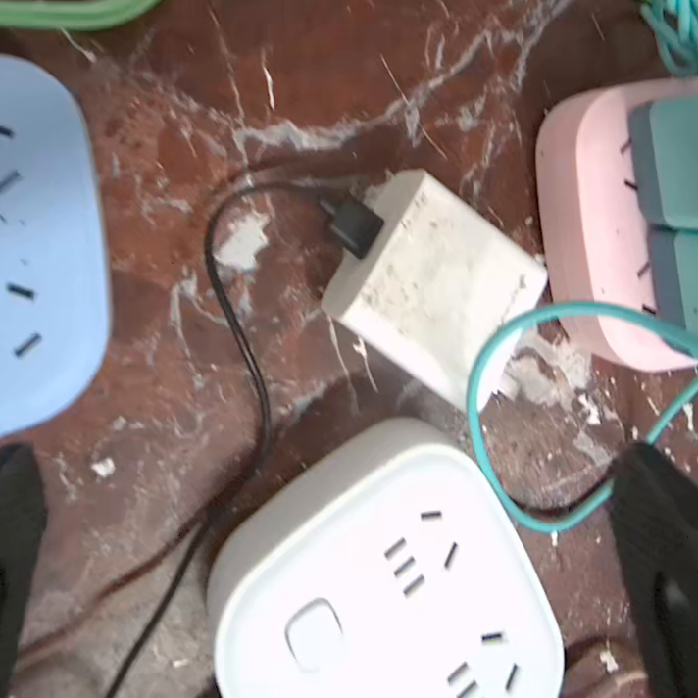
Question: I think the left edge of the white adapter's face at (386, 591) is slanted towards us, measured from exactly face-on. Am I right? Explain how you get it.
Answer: Normal (right, down, forward): [0.31, 0.19, -0.93]
Result: Yes

